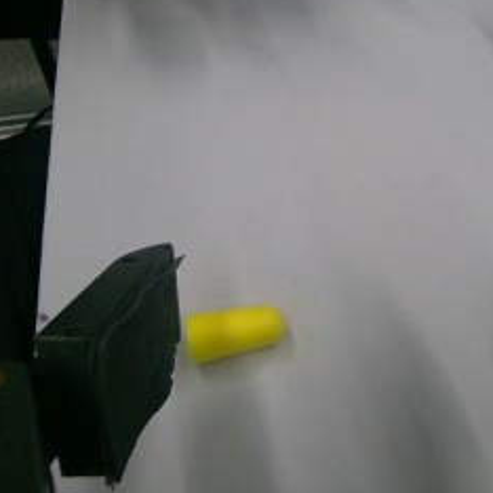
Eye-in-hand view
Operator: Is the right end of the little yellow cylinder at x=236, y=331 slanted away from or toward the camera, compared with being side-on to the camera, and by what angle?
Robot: Away from the camera by 9 degrees
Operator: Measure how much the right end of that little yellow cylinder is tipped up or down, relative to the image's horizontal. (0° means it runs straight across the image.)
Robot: Up by 10 degrees
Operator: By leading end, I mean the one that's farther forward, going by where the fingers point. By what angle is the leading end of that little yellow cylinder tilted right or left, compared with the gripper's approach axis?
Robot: Right by 71 degrees
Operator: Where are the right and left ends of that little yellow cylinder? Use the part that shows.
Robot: x=283, y=323 and x=187, y=339
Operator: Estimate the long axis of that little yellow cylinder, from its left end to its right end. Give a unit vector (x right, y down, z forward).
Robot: [0.97, -0.11, 0.19]
